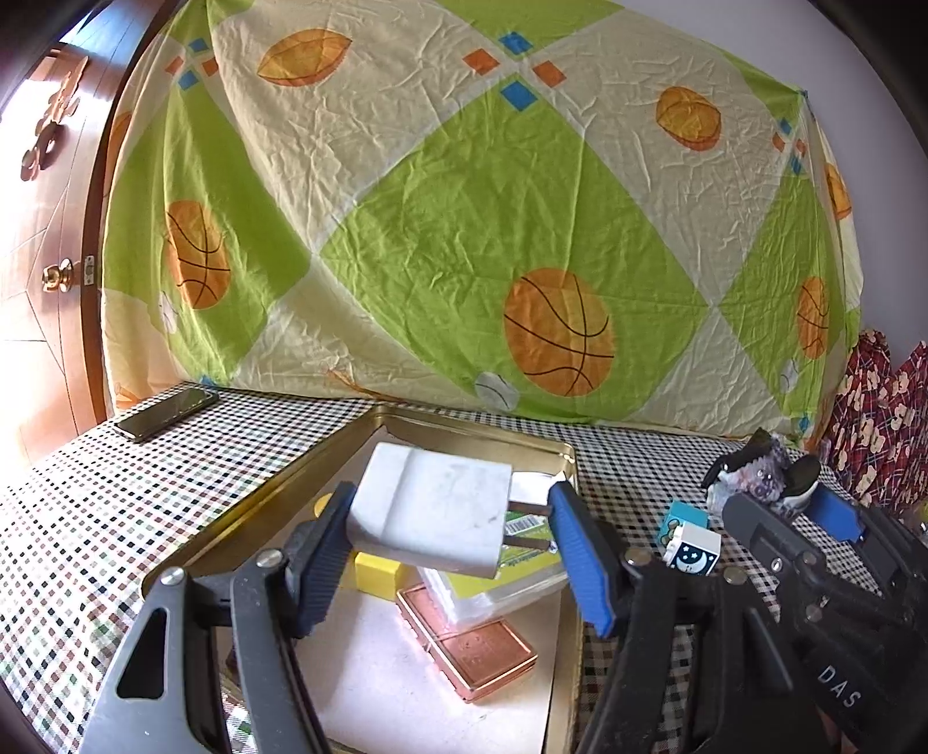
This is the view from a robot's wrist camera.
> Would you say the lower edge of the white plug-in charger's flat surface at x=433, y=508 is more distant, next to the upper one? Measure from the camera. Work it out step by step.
Normal (right, down, forward): (0.03, -0.71, -0.70)
Result: No
